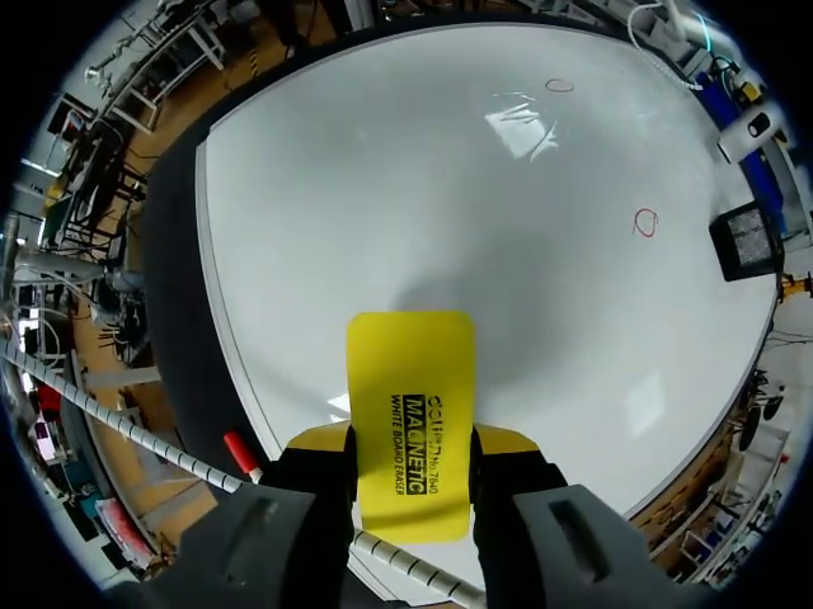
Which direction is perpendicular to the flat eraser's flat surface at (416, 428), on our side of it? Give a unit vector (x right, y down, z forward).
x=-0.02, y=-0.15, z=-0.99
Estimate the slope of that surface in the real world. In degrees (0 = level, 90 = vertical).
6°.
